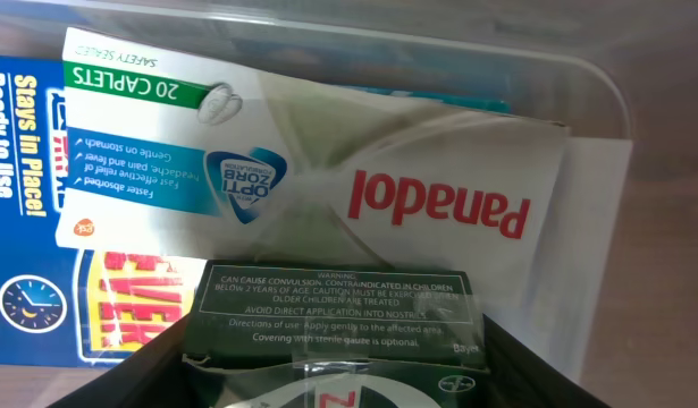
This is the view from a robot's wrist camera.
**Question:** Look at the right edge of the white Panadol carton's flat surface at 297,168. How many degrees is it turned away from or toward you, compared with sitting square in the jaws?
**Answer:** 2 deg away

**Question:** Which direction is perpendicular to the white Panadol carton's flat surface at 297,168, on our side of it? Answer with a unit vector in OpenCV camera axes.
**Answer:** x=0.07, y=0.18, z=-0.98

